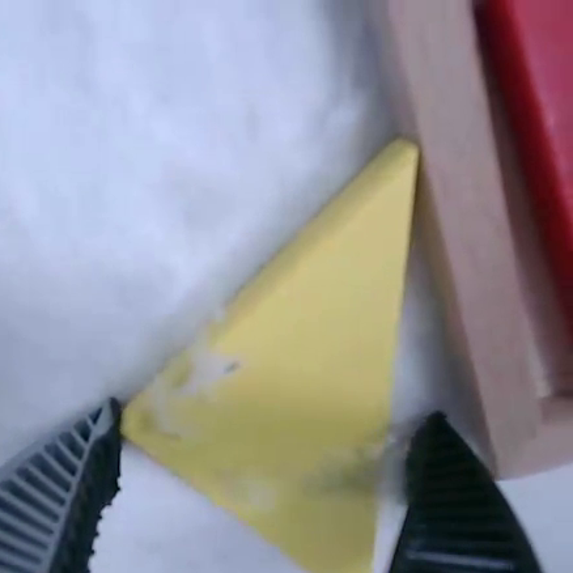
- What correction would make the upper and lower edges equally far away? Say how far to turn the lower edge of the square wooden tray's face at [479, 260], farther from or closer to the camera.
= Turn it closer to the camera by 20 degrees.
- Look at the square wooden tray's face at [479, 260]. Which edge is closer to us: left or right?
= The left edge.
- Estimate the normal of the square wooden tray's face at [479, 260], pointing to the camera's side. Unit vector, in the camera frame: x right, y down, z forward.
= (0.23, 0.33, -0.91)
